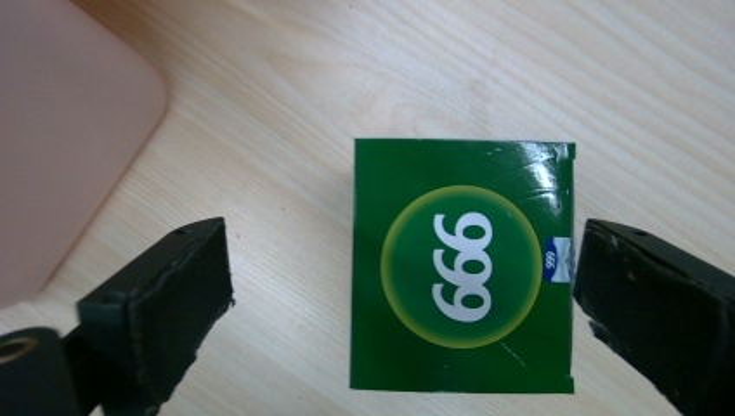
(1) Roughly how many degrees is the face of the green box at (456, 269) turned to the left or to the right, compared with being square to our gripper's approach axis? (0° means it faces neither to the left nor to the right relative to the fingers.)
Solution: 0 deg
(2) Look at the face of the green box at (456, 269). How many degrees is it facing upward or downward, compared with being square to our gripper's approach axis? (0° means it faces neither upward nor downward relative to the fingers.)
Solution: 19 deg up
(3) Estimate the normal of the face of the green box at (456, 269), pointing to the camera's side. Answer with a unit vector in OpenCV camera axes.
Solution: [0.01, -0.02, -1.00]
